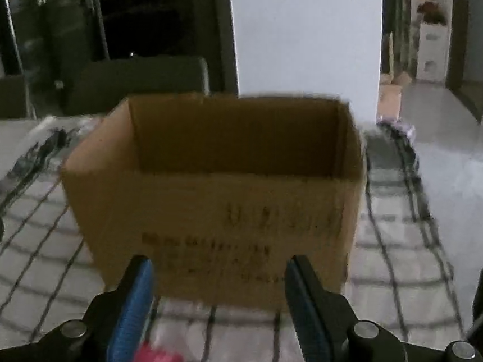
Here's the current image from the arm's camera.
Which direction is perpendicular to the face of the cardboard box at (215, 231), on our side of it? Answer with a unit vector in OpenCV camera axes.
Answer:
(-0.17, 0.58, -0.79)
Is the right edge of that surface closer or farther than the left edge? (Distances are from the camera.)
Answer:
Closer
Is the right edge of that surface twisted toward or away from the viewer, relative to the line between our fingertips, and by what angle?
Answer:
Toward the viewer by 13°
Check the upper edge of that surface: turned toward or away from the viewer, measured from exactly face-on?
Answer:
Toward the viewer
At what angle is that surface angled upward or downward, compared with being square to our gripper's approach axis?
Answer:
Downward by 20°
